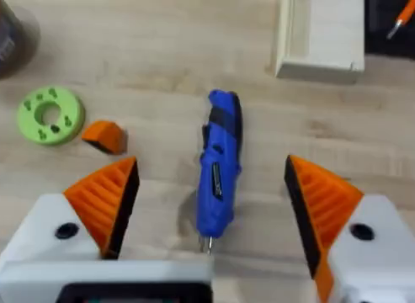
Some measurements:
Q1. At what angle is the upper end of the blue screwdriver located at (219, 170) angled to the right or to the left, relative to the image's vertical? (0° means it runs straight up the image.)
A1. 6° right

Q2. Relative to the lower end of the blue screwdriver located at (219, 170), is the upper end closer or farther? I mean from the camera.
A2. Farther

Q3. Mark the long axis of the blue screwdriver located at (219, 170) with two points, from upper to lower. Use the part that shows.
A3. (226, 91) and (211, 253)

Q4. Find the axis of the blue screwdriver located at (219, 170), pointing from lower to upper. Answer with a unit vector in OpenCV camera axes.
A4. [0.10, -0.96, 0.27]

